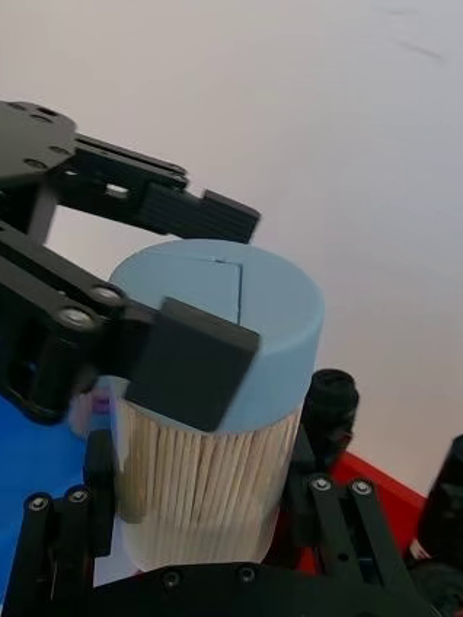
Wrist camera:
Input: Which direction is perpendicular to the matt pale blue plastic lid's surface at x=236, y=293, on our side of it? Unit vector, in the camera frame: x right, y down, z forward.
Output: [0.16, -0.81, -0.57]
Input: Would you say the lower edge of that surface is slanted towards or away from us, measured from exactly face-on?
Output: Towards
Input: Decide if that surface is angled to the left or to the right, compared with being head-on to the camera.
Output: Right
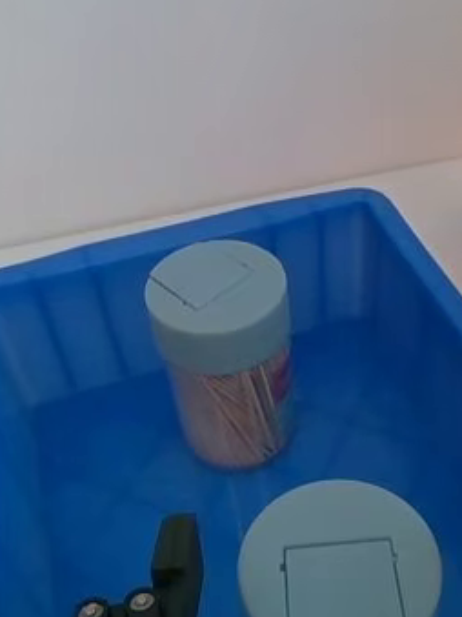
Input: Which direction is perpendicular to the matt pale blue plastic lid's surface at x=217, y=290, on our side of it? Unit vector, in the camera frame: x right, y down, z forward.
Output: [-0.06, -0.70, -0.71]
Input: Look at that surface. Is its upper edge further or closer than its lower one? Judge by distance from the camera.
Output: Further
